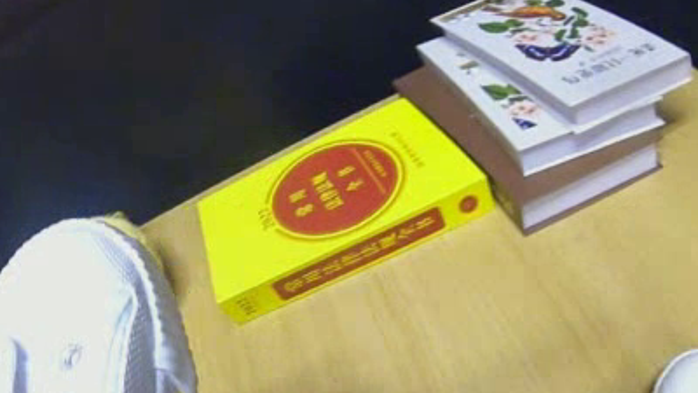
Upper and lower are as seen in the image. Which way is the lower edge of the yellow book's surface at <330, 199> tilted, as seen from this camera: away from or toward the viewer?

toward

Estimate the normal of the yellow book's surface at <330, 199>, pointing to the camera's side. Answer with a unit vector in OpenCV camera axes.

[-0.36, -0.71, -0.61]

